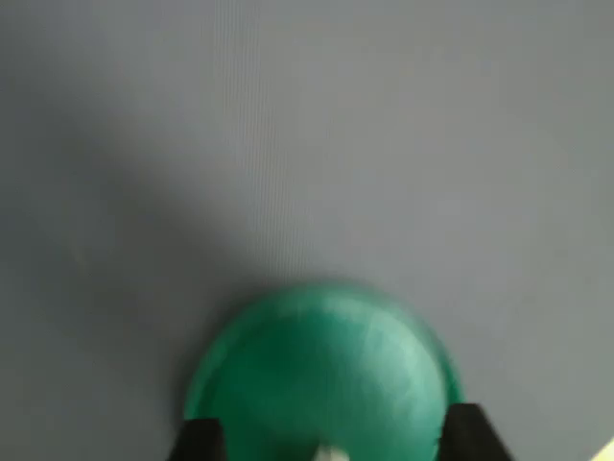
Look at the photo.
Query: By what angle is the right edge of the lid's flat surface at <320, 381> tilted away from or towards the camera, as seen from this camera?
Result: away by 6°
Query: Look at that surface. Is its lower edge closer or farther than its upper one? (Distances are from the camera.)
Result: farther
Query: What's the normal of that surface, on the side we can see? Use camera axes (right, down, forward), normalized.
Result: x=0.07, y=0.12, z=-0.99
